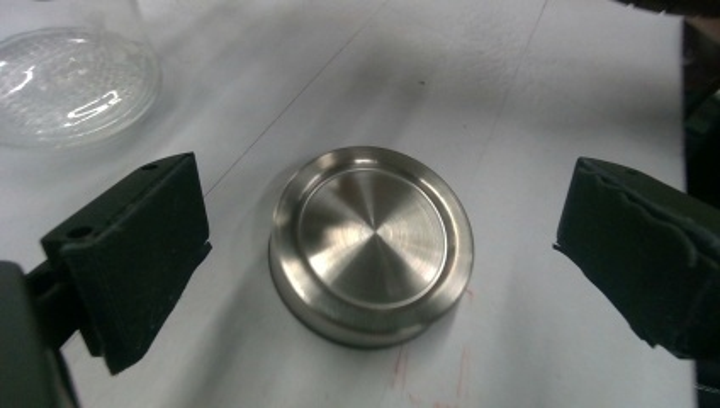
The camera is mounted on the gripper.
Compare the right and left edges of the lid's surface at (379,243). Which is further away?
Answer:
the right edge
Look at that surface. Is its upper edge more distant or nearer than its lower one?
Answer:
more distant
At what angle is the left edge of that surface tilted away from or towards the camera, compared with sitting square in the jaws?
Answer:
11° towards the camera
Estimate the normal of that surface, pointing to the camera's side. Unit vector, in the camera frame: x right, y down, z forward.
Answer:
(0.19, -0.46, -0.87)
